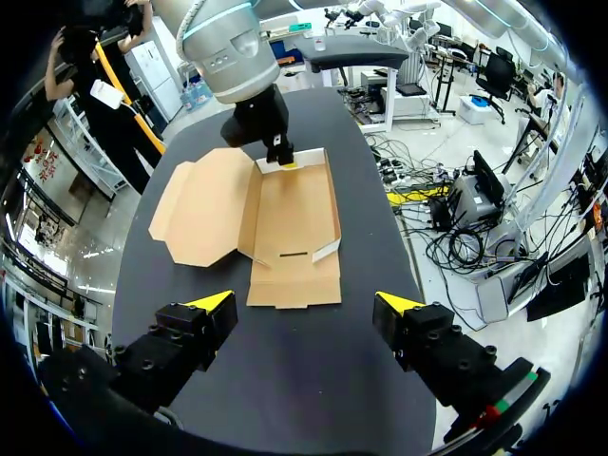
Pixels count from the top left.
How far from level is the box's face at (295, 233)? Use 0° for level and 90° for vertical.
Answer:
0°
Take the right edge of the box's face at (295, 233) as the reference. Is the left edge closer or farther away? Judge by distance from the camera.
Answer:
Farther away
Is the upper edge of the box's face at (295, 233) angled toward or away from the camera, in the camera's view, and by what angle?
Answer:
27° away from the camera
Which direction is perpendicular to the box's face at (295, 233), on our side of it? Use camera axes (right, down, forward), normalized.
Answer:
x=-0.18, y=-0.47, z=-0.86
